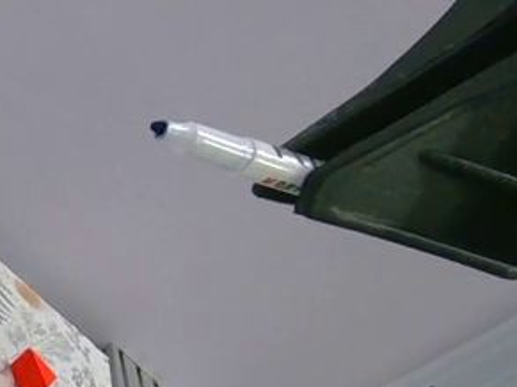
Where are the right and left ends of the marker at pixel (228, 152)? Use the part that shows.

(309, 180) and (151, 125)

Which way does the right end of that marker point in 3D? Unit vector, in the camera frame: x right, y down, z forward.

(0.65, 0.26, 0.71)

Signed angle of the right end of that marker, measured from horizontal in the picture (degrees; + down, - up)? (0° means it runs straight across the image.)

19

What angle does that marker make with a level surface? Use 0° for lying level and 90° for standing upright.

16°

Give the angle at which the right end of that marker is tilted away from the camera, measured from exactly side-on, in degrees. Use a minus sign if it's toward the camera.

43

